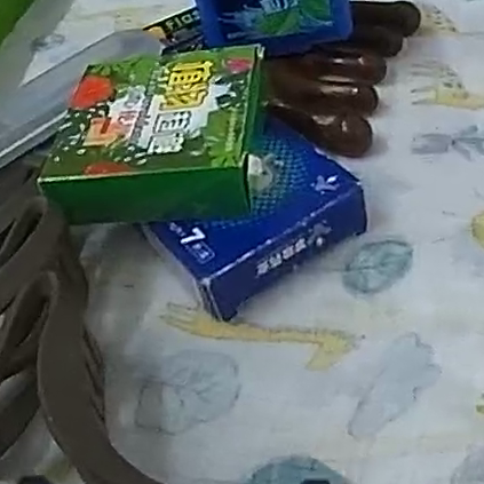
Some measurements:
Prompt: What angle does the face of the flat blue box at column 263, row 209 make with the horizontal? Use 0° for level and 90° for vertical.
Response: 1 degree

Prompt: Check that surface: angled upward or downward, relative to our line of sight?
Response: Upward

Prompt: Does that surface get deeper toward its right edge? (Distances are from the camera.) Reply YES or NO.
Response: NO

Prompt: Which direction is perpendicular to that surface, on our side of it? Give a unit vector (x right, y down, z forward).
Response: [-0.17, -0.67, -0.73]

